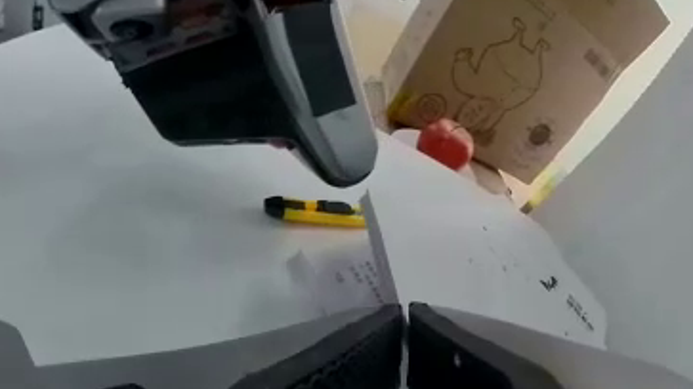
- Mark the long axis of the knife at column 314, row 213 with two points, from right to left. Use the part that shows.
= column 364, row 217 and column 263, row 207
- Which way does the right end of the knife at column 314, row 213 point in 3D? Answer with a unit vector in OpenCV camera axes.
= x=0.89, y=0.12, z=0.44
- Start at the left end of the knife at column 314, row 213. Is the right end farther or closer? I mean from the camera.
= Farther
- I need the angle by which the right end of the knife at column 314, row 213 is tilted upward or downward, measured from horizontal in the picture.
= 5 degrees downward
